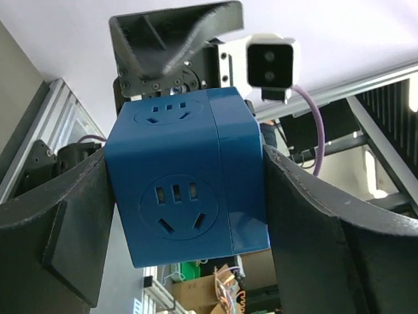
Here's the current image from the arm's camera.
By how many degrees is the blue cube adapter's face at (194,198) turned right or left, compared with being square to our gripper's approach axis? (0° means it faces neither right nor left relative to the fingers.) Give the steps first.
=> Normal (right, down, forward): (0.05, 0.43, -0.90)
Fingers: (-0.03, -0.85, 0.53)
Result: 0 degrees.
